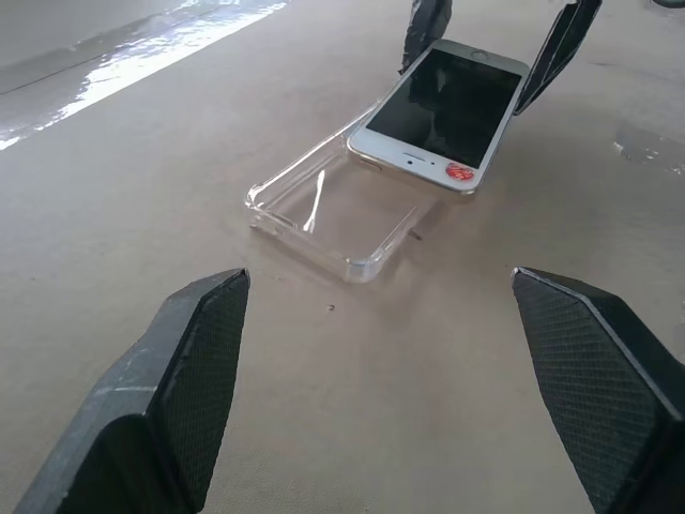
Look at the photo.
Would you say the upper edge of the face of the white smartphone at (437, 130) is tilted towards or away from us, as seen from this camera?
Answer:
away
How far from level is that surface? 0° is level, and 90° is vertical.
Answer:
6 deg
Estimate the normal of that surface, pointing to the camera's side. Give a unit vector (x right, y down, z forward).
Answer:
(0.05, -0.60, -0.80)
